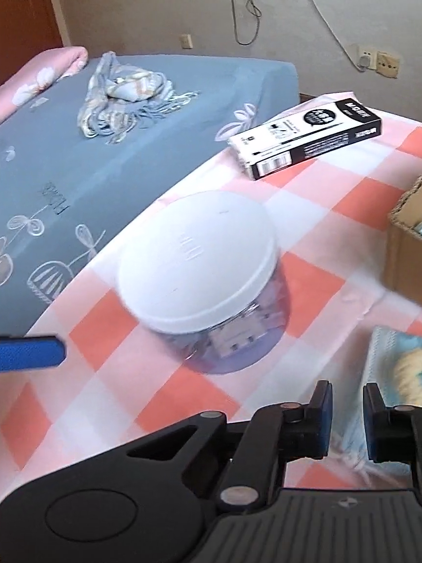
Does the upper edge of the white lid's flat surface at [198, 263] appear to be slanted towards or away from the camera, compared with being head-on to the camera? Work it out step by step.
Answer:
Normal (right, down, forward): x=-0.32, y=-0.58, z=-0.75
Result: away
